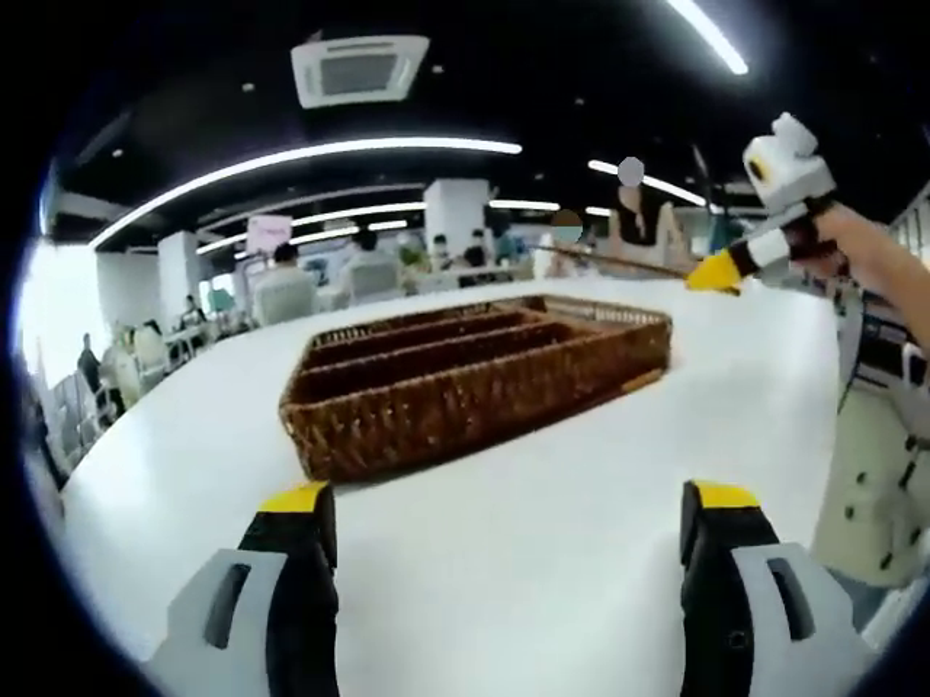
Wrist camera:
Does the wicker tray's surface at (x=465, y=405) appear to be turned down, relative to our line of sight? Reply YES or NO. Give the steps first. Normal (right, down, forward): x=0.37, y=0.19, z=-0.91
Result: YES
